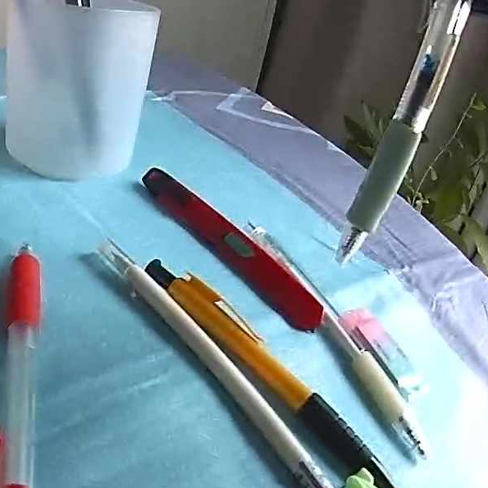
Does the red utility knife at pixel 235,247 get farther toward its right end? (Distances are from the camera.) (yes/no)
No
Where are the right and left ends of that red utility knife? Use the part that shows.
318,327 and 145,173
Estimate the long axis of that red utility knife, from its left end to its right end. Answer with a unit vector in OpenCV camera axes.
x=0.67, y=0.57, z=-0.46
